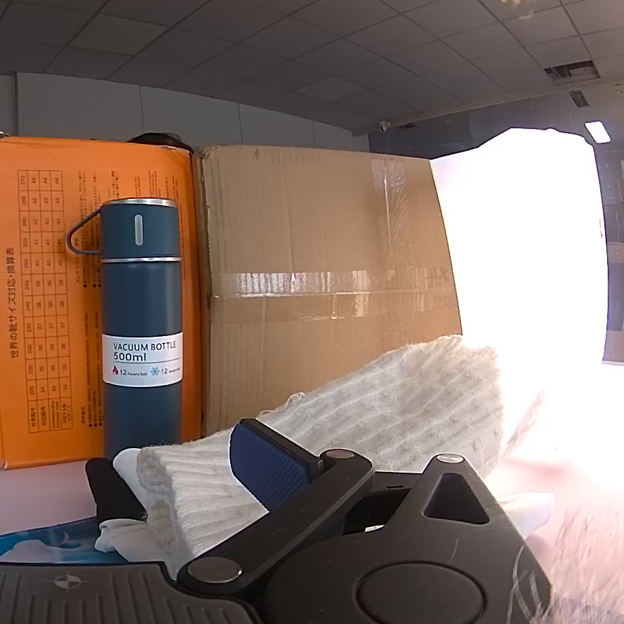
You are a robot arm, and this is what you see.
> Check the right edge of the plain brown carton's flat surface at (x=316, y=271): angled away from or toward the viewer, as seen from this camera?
Away from the viewer.
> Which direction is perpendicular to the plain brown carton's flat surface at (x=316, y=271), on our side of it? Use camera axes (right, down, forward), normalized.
x=0.45, y=0.04, z=-0.89
